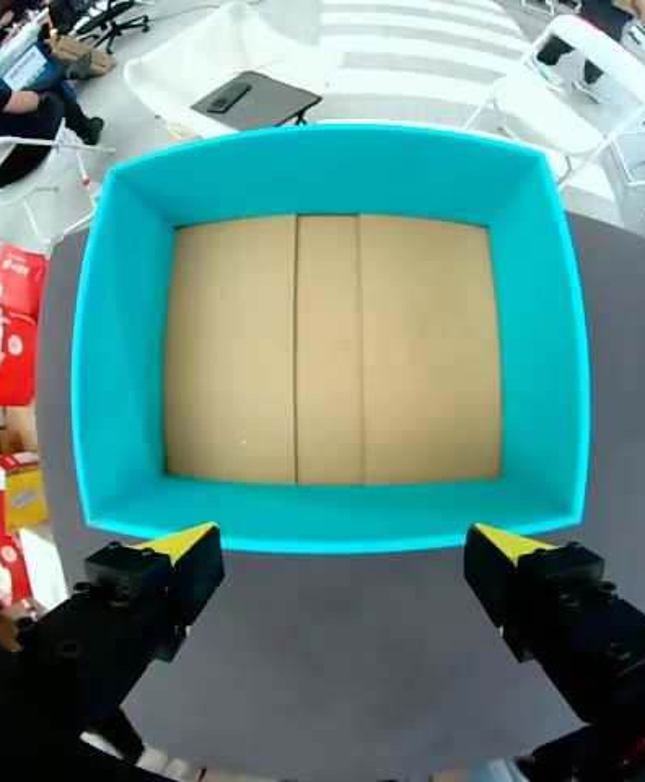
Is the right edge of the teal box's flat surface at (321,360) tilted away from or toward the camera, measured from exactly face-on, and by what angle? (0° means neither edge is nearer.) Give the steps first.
Normal (right, down, forward): (-0.05, -0.02, -1.00)
Result: Toward by 3 deg.
